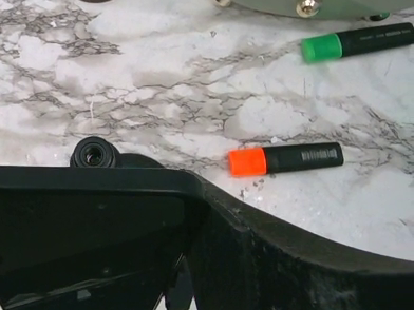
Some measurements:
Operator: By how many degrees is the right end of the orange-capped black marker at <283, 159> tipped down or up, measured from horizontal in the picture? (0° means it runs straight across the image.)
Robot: up by 6°
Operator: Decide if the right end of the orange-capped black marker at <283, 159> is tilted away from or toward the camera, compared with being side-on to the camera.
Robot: away from the camera
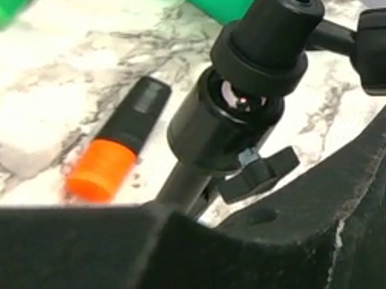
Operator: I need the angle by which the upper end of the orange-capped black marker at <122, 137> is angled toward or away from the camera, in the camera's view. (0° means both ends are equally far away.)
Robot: away from the camera by 44°
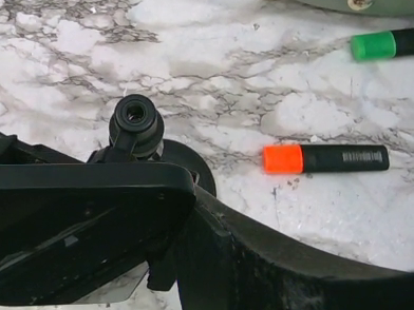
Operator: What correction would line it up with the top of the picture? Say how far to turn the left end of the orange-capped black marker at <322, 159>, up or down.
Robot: turn it down by 1°
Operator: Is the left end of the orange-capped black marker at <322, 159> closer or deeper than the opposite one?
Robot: closer
